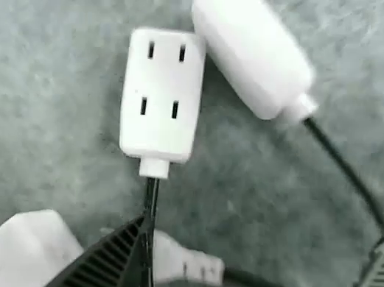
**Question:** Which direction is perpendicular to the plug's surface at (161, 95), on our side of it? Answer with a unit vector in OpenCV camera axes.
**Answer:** [-0.12, -0.12, -0.98]

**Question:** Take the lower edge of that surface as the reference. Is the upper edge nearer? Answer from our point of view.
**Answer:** no

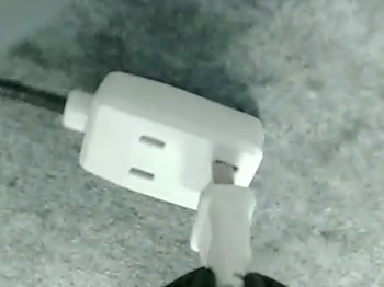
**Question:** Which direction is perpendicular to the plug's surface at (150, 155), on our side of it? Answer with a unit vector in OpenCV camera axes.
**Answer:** [-0.12, 0.51, -0.85]

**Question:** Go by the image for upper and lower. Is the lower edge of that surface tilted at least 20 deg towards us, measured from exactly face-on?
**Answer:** no

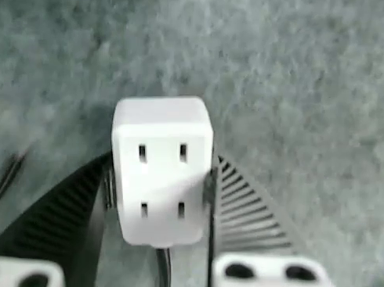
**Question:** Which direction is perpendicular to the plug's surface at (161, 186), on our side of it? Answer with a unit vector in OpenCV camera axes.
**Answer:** [0.10, 0.56, -0.83]

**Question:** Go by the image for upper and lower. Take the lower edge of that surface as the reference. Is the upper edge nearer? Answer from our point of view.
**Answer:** yes

